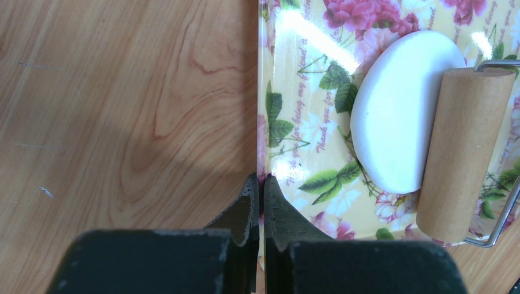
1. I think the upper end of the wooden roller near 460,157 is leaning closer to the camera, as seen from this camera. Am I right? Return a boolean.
True
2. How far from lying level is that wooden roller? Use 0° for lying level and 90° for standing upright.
4 deg.
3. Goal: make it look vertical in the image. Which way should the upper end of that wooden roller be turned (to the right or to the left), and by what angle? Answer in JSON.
{"turn": "left", "degrees": 15}
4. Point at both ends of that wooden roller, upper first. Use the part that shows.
484,68 and 438,239
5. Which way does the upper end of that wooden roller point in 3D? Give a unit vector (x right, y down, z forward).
(-0.05, -0.92, -0.38)
